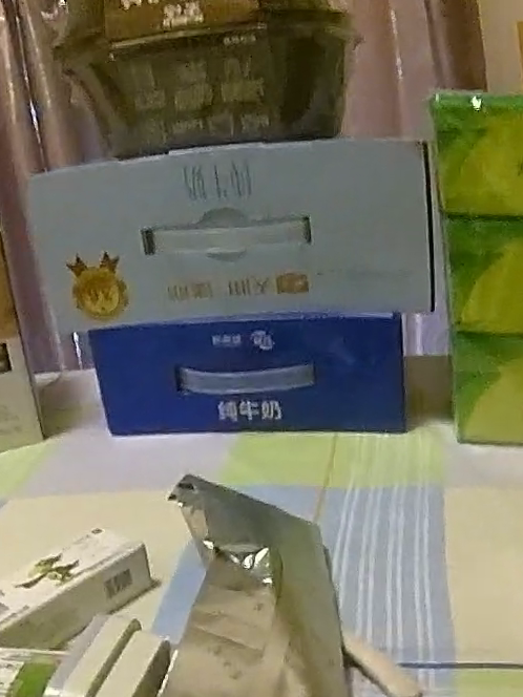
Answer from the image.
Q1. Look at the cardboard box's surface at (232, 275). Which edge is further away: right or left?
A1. Left.

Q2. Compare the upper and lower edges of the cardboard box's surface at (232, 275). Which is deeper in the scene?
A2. Lower.

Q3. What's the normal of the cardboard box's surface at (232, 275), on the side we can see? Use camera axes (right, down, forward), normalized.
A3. x=-0.13, y=0.29, z=-0.95

